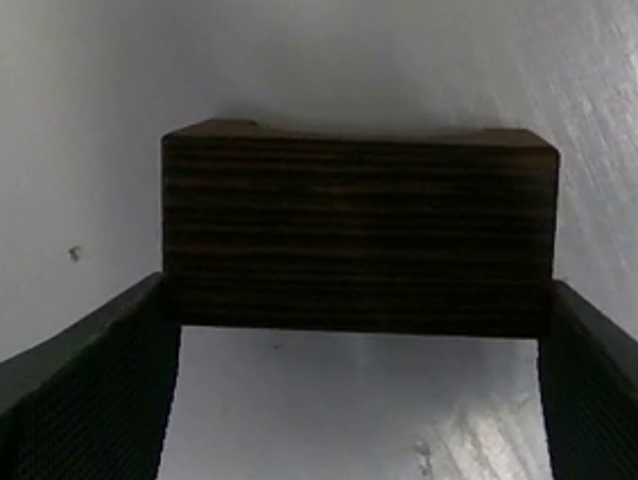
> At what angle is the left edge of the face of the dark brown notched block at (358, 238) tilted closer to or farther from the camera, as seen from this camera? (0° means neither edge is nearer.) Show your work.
Normal (right, down, forward): [-0.10, 0.19, -0.98]
Result: Farther by 4 degrees.
